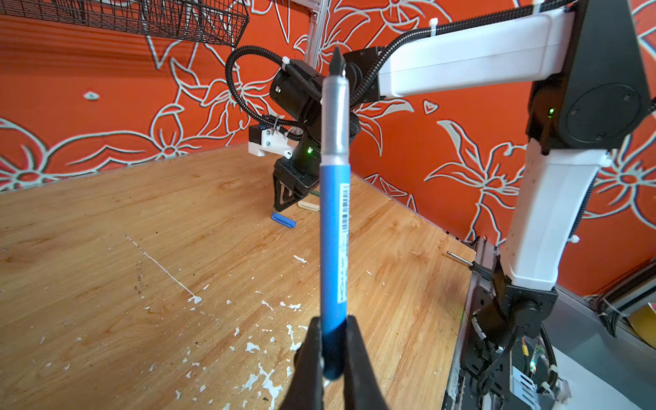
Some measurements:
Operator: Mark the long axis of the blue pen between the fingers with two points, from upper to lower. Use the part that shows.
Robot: column 337, row 47 and column 332, row 379
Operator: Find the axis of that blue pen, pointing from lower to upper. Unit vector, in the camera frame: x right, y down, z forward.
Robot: [0.01, -0.99, -0.12]
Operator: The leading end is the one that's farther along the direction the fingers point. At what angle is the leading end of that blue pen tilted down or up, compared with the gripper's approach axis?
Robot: 69 degrees up.
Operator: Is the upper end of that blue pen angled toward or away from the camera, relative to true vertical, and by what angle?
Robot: 27 degrees away from the camera.
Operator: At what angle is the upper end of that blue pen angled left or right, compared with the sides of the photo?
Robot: 1 degree right.
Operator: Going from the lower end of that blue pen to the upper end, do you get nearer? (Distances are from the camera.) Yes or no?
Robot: Yes.
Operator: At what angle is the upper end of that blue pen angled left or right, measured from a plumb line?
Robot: 21 degrees left.
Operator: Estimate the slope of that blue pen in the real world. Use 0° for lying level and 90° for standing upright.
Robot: 57 degrees.
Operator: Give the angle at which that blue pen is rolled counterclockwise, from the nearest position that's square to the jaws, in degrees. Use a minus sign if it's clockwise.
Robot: -1
